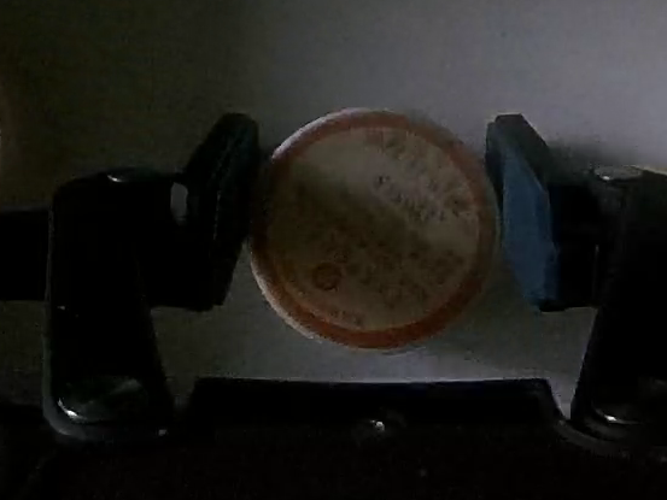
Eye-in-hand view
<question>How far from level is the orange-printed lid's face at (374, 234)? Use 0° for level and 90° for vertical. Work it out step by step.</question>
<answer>Normal (right, down, forward): (-0.11, 0.08, -0.99)
Up: (-0.07, 0.04, -1.00)
Result: 3°</answer>
